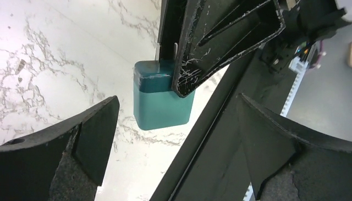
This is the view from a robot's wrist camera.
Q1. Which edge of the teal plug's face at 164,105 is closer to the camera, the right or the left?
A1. Left.

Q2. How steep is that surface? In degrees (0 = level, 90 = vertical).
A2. 39°.

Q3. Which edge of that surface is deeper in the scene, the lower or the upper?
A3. Lower.

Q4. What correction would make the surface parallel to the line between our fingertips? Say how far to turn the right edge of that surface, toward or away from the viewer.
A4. Turn it toward the viewer by 21°.

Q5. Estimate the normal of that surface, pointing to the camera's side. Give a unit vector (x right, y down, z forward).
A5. x=0.34, y=0.52, z=-0.78

